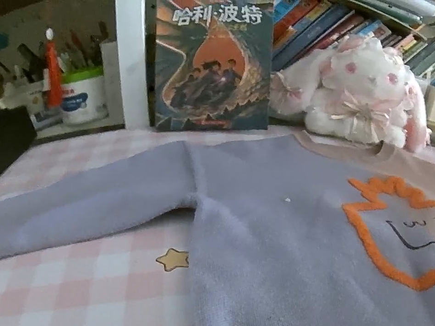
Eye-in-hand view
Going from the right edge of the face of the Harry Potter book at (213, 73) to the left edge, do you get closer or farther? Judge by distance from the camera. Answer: Farther
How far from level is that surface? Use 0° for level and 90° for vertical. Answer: 76°
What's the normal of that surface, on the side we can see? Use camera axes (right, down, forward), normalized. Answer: [-0.15, 0.16, -0.98]
